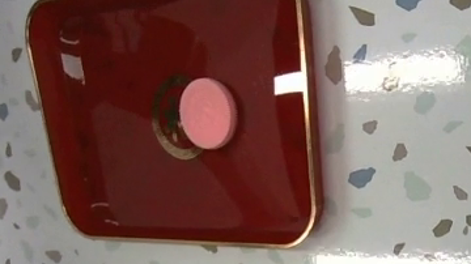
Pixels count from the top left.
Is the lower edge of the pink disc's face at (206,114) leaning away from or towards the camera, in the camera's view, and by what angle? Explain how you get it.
Normal (right, down, forward): [-0.67, -0.03, -0.74]
Result: 4° towards
